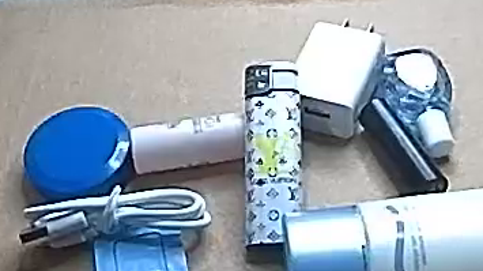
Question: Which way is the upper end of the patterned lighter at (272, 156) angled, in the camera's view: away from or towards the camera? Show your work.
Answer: Ends: upper (276, 62); lower (267, 249)
Axis, lower to upper (right, down, forward): [0.06, -0.92, 0.39]
Result: away

